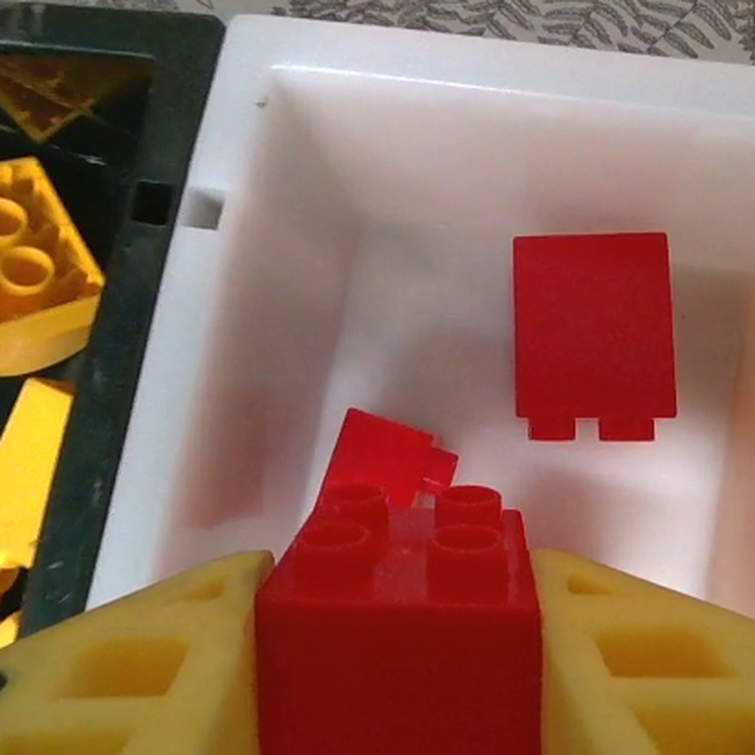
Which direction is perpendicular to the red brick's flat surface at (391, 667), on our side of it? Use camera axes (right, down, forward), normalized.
[-0.06, 0.14, -0.99]
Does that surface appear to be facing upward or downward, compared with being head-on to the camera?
down
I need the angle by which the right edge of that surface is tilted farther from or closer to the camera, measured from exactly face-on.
3 degrees closer
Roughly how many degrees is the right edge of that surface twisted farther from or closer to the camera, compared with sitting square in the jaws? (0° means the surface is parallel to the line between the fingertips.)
3 degrees closer
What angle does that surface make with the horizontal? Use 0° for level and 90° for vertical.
15 degrees
